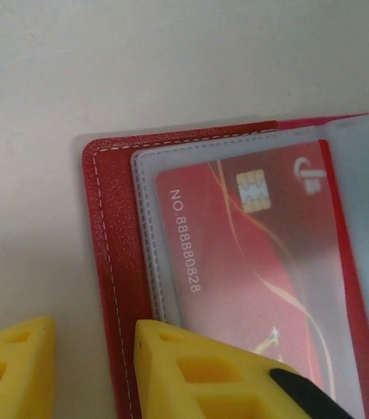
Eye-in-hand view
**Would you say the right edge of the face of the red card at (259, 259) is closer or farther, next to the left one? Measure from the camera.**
Farther

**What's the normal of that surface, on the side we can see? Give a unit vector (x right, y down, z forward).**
x=0.39, y=-0.08, z=-0.92

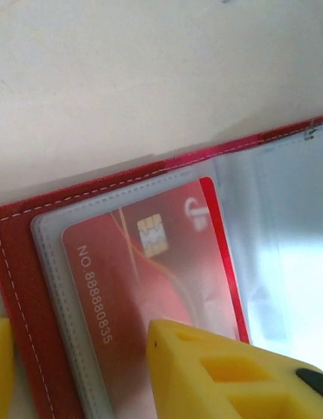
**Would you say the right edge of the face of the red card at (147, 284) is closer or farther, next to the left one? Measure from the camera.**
Farther

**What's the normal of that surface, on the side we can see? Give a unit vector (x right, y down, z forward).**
x=0.63, y=-0.01, z=-0.78

